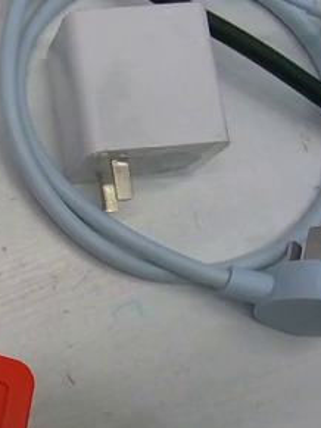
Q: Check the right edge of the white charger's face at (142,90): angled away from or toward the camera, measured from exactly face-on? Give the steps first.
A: Normal (right, down, forward): (0.43, -0.30, -0.85)
Result: Away
